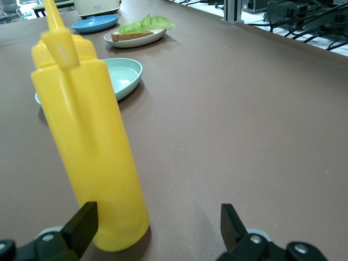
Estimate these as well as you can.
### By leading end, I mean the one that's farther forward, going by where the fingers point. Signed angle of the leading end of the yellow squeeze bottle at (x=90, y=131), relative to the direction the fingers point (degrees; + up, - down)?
-75

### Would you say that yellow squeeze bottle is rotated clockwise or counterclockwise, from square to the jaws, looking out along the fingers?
counterclockwise

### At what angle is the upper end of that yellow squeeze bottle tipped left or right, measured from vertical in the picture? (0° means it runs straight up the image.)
left by 20 degrees

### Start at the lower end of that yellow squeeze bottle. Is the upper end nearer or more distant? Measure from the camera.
nearer

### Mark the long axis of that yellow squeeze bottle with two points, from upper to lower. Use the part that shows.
(x=42, y=0) and (x=133, y=244)

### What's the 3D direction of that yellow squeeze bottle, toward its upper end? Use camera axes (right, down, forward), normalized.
[-0.19, -0.91, -0.36]

